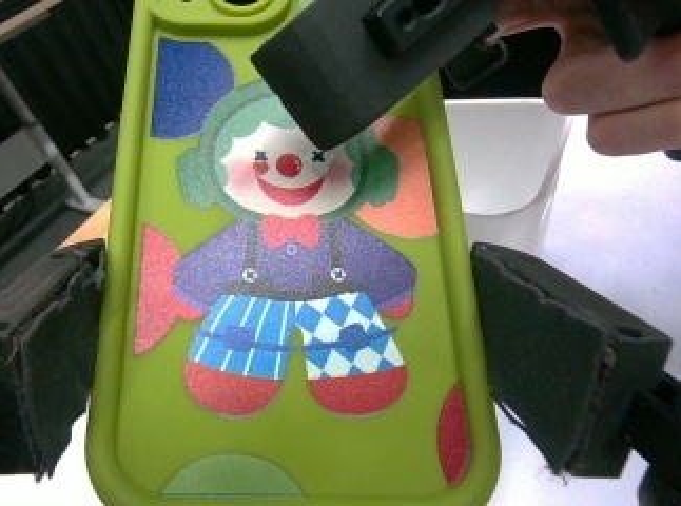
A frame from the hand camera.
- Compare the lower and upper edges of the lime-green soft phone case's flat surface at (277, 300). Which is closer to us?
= Lower
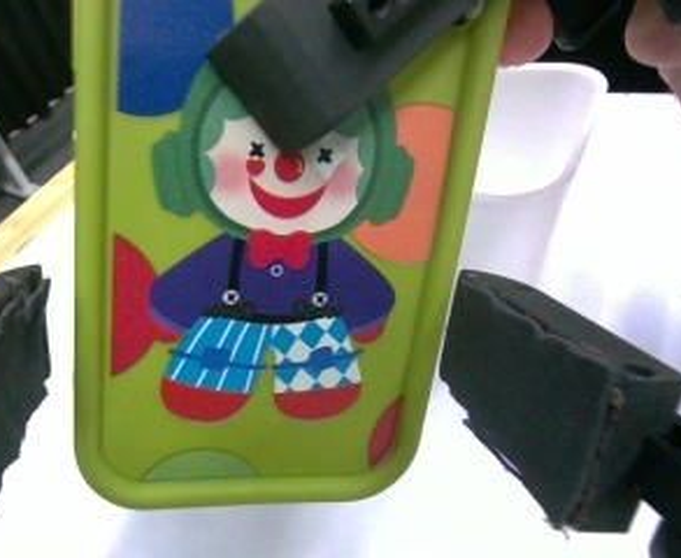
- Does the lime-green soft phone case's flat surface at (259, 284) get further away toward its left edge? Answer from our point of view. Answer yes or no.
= No
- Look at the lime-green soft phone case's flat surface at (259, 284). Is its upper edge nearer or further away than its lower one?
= Nearer
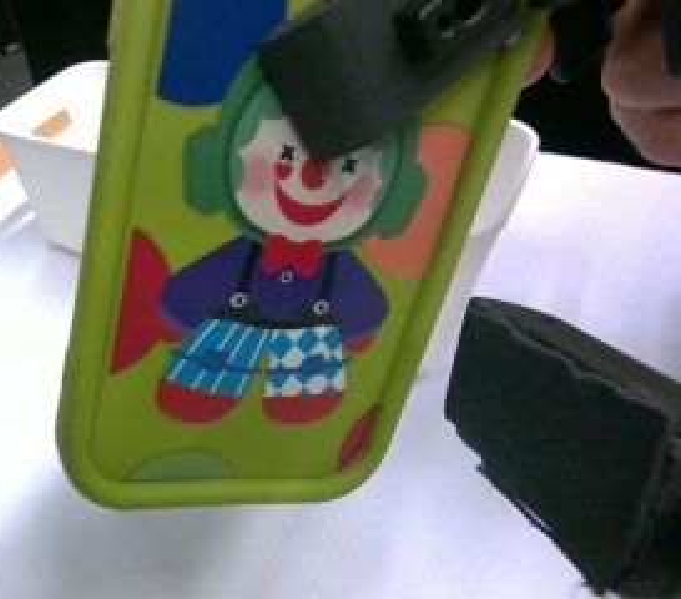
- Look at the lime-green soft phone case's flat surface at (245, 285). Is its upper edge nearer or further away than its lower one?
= Nearer
